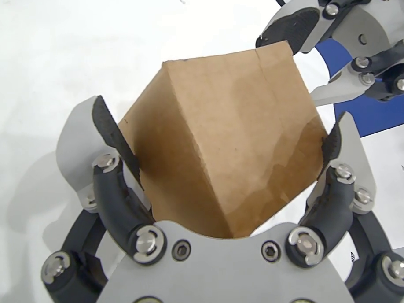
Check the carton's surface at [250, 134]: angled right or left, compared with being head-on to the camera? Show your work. Normal (right, down, forward): x=0.33, y=-0.10, z=-0.94
Result: Right.
